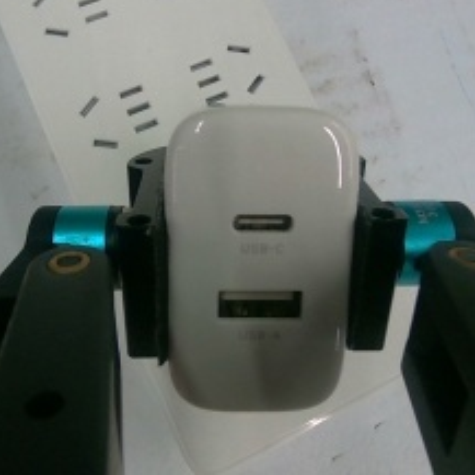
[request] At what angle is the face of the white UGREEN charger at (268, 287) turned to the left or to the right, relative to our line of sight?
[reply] 7° right
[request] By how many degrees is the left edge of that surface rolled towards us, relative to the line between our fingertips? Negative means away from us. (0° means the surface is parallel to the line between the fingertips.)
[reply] -1
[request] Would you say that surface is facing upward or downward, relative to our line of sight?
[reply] down
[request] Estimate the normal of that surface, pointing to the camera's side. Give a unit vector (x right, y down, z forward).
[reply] x=0.05, y=0.23, z=-0.97
